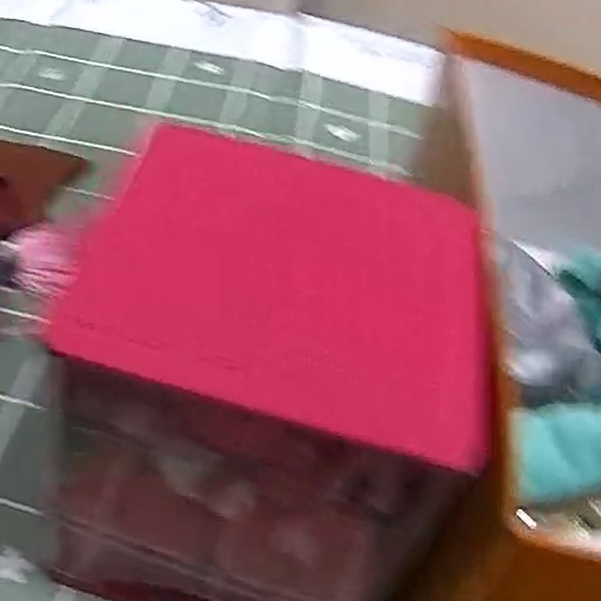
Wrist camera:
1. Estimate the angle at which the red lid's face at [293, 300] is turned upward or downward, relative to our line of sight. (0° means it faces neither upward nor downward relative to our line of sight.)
Upward by 48°.
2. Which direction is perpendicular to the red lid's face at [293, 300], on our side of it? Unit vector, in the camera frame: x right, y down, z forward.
x=0.21, y=-0.72, z=-0.66
